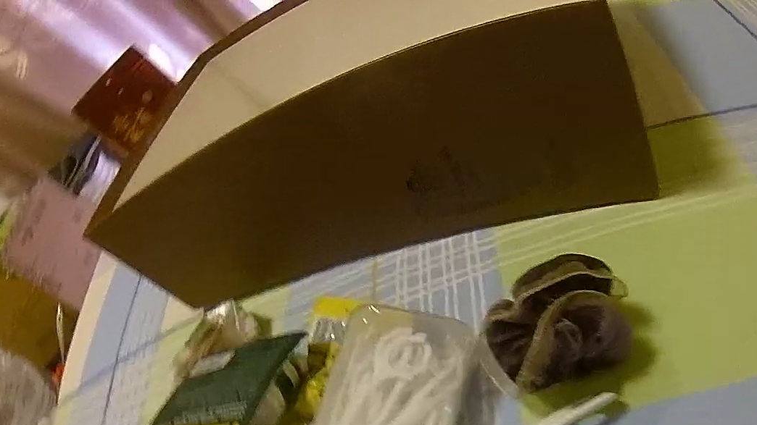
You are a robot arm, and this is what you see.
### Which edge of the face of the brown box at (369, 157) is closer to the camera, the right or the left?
right

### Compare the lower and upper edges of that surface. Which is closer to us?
upper

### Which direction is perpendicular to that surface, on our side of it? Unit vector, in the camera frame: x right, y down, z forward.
[-0.15, 0.72, -0.68]

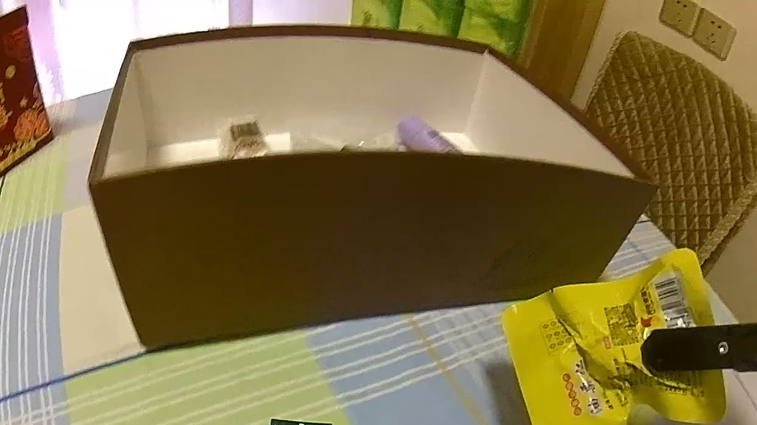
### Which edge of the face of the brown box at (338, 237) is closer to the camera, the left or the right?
left

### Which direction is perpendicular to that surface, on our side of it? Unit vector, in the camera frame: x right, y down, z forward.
[0.32, 0.61, -0.72]

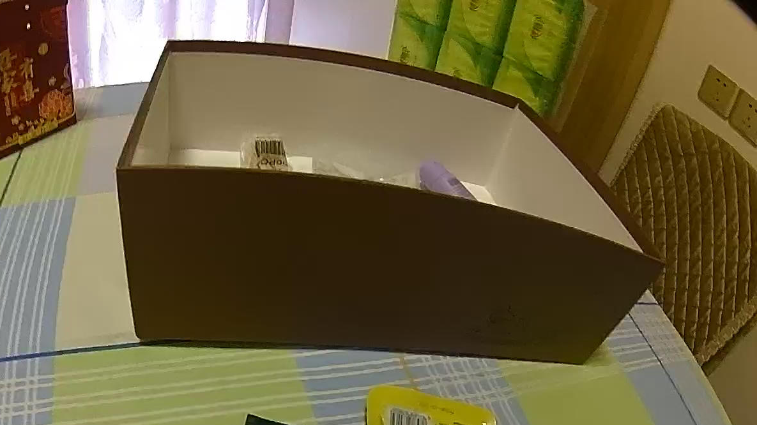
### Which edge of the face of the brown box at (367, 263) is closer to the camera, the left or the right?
left

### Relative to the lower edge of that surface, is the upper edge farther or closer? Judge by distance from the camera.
closer

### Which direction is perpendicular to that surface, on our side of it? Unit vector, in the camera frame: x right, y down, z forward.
[0.22, 0.58, -0.79]

